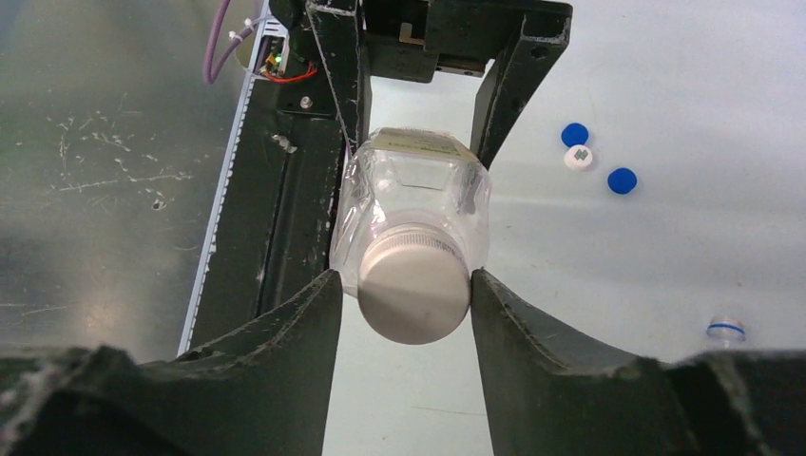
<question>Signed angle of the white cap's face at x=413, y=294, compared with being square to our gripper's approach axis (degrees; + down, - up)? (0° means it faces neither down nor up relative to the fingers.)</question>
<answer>-31</answer>
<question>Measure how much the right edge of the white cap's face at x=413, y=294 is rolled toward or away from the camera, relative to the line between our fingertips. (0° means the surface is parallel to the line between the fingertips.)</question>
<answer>0°</answer>
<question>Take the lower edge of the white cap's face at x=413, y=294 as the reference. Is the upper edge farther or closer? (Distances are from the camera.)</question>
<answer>closer</answer>
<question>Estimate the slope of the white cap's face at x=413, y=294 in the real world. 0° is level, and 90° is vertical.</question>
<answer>39°</answer>
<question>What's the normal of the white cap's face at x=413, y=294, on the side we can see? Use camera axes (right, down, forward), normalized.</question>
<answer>x=-0.01, y=0.34, z=-0.94</answer>
